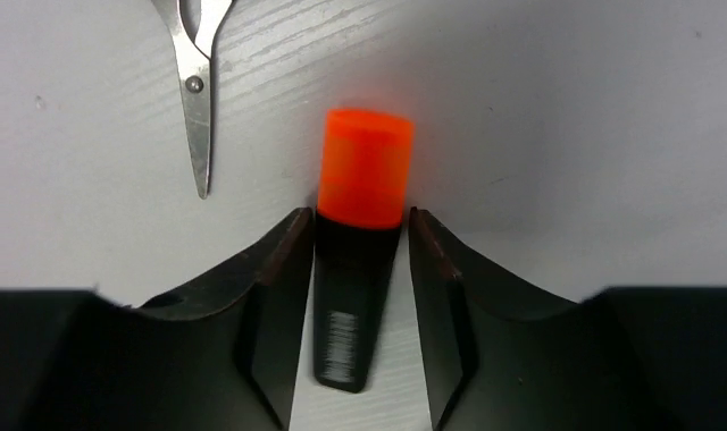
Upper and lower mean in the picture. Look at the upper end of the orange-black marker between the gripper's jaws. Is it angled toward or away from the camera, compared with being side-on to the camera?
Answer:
Toward.
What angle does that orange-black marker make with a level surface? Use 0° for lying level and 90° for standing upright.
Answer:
1°.
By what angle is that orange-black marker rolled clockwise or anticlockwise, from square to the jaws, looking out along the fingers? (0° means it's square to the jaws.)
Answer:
Clockwise by 8°.
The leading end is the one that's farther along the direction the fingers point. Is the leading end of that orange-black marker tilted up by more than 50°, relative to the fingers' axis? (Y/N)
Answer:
Y
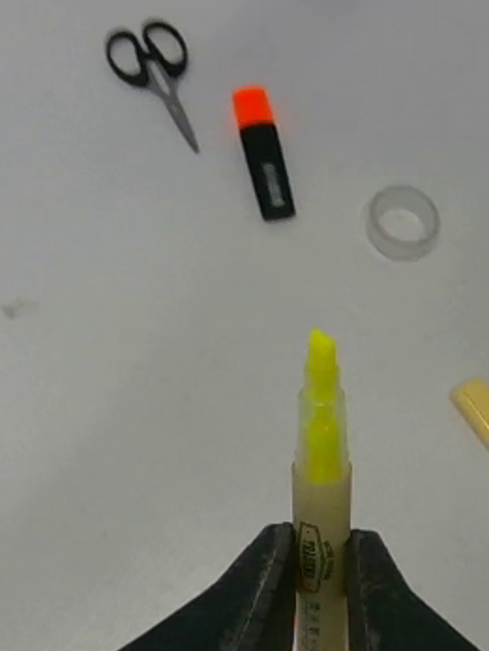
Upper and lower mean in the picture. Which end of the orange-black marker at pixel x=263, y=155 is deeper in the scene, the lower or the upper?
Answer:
Upper.
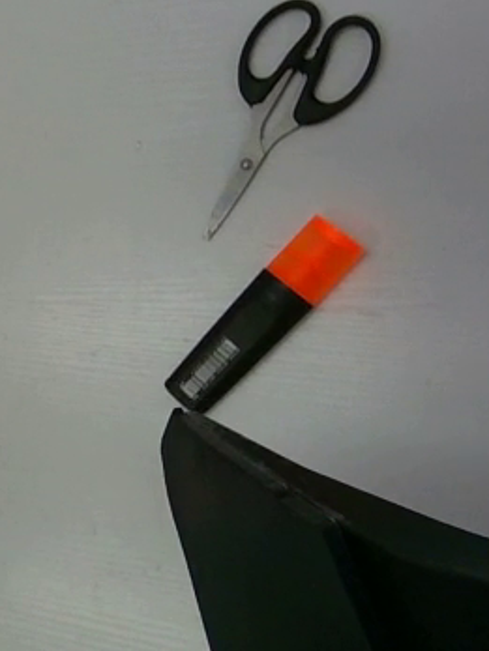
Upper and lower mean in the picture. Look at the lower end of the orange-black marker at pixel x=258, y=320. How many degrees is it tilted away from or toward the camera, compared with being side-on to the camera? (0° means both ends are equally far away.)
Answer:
Away by 5°.
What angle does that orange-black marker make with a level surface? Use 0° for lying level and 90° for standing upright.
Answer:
2°.
